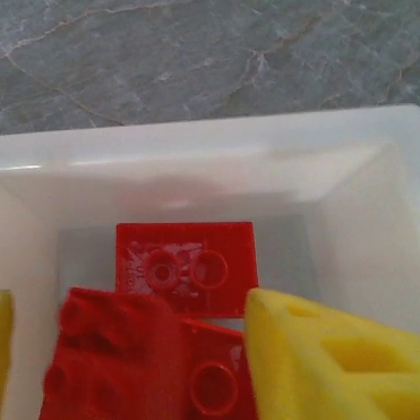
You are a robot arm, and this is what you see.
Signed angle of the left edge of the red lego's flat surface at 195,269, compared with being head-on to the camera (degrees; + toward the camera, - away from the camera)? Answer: 6
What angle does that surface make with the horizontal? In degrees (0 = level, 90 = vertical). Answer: 6 deg
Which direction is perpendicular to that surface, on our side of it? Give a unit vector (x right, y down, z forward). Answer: (0.14, -0.16, -0.98)
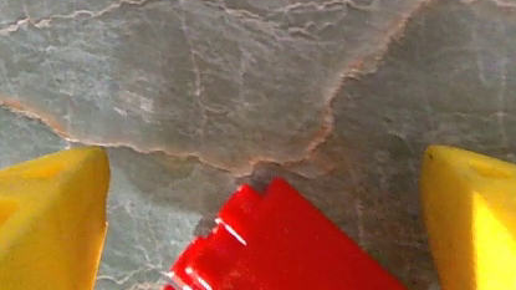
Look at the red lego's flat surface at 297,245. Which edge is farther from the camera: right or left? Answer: Right
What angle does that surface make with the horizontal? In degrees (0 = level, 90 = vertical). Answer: 43 deg
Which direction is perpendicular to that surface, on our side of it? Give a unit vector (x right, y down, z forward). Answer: (0.10, -0.32, -0.94)
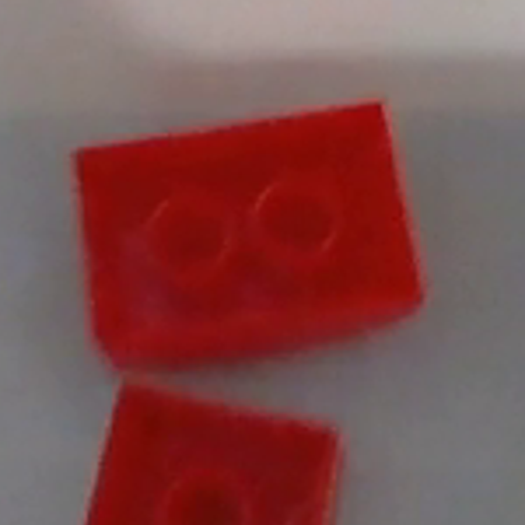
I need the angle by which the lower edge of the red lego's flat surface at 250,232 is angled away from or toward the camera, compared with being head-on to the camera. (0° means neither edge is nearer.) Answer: 17 deg toward
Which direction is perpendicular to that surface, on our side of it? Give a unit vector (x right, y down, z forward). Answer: (-0.08, -0.27, -0.96)
